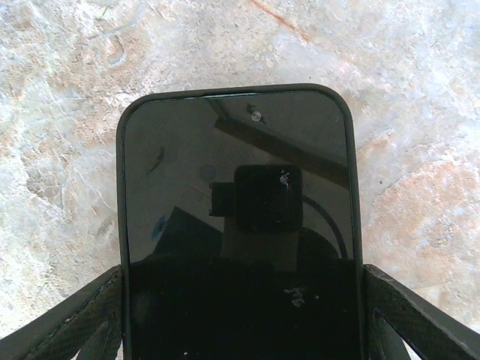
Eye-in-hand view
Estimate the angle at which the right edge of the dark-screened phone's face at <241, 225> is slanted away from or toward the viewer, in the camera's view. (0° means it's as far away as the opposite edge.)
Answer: 2° away.
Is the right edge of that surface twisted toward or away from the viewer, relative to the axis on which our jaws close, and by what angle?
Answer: 2° away.
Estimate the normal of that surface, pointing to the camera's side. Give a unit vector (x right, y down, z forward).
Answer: x=0.03, y=-0.06, z=-1.00
